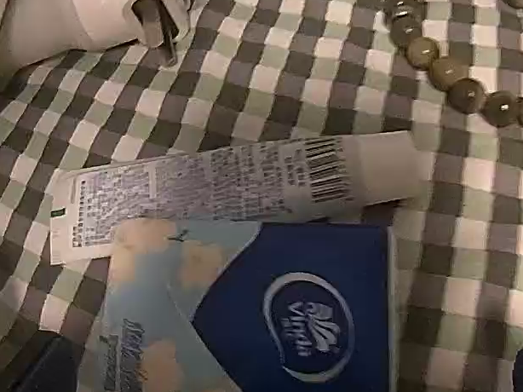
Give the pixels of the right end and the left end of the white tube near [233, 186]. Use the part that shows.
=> [424, 165] and [43, 208]
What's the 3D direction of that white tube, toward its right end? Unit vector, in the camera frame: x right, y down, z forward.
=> (0.96, -0.10, -0.24)
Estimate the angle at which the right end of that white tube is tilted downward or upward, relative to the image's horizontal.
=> up by 6 degrees
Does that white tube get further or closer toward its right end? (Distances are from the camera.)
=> closer
